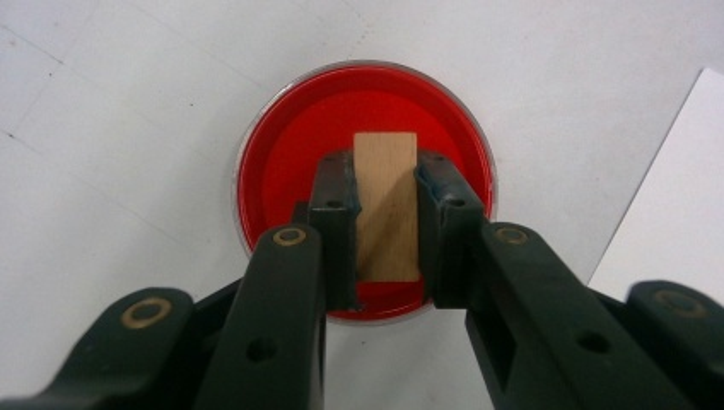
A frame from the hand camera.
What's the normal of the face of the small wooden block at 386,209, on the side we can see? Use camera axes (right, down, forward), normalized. (-0.06, 0.14, -0.99)
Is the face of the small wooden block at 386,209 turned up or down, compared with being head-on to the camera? Down.
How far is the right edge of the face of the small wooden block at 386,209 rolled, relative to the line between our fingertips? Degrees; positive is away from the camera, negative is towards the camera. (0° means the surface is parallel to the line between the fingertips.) -3
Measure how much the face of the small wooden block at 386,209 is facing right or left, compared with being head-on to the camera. 0 deg.
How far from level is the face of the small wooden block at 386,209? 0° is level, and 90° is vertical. 9 deg.
